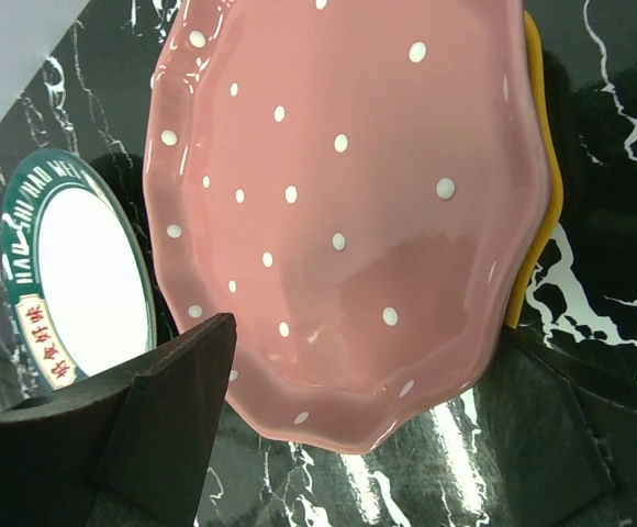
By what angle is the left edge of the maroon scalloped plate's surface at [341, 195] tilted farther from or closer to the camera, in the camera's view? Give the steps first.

Normal (right, down, forward): [-0.69, 0.11, -0.72]
Result: Farther by 40°

